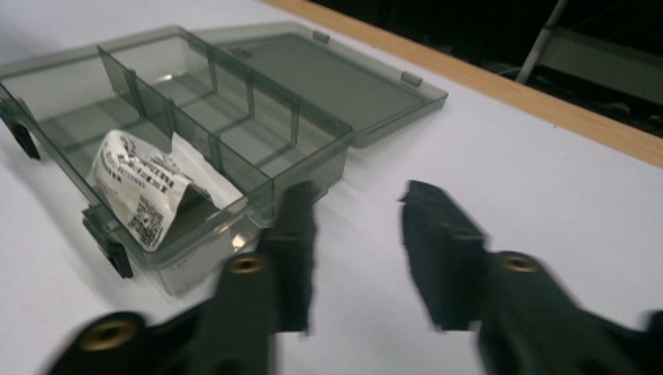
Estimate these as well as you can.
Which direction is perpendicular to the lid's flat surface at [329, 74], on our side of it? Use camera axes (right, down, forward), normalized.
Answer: x=0.07, y=-0.69, z=-0.72
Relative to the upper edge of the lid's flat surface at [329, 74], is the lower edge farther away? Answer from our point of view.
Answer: No.
